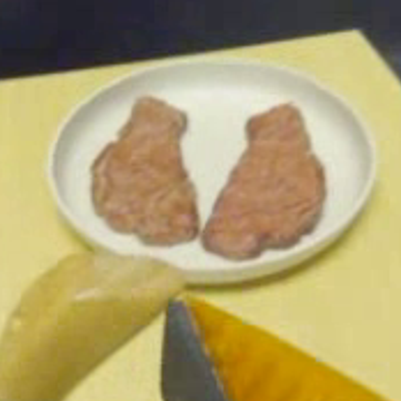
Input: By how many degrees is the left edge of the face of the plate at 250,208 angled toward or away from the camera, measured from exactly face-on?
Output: 0°
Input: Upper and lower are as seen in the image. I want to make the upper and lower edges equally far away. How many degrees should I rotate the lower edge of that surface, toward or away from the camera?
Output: Turn it 40° away from the camera
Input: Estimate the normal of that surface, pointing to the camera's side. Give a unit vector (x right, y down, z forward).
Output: [-0.05, -0.66, -0.75]
